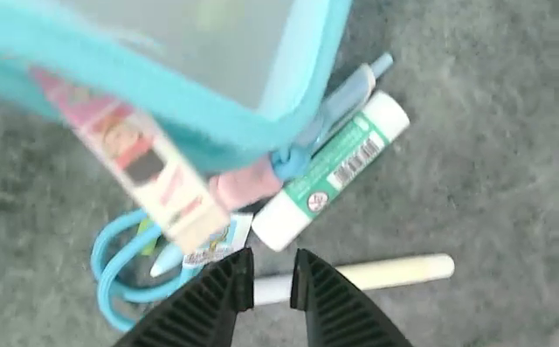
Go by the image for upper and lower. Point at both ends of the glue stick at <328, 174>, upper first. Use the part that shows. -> <397, 103> and <262, 241>
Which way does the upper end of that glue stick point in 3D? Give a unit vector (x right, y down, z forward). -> [0.69, -0.72, -0.10]
